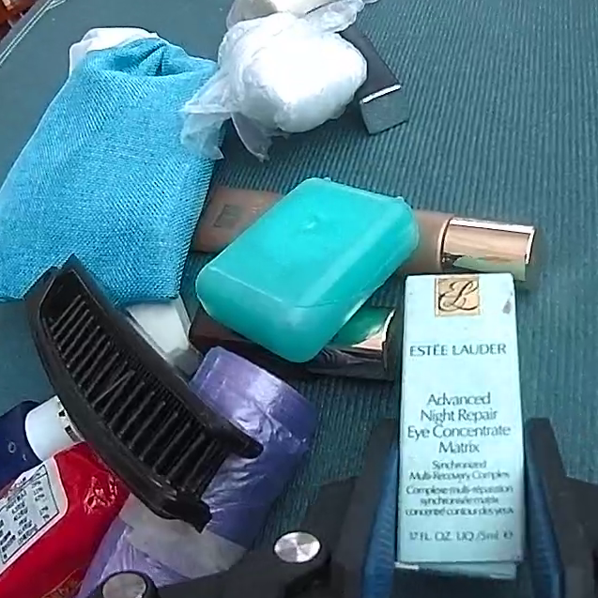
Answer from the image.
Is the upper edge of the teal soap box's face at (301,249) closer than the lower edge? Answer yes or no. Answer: No
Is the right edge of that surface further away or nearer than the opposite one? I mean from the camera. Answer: Nearer
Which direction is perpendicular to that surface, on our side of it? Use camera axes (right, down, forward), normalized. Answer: x=-0.29, y=-0.65, z=-0.70
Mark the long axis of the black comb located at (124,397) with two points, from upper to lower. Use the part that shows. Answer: (40,277) and (221,510)
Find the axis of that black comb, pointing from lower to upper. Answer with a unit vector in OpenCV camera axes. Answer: x=-0.63, y=-0.41, z=0.66
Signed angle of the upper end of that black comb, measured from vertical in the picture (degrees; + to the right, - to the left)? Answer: -38
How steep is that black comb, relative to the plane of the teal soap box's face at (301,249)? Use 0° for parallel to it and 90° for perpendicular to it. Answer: 0 deg
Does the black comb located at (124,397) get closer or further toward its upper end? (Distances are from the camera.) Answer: Further
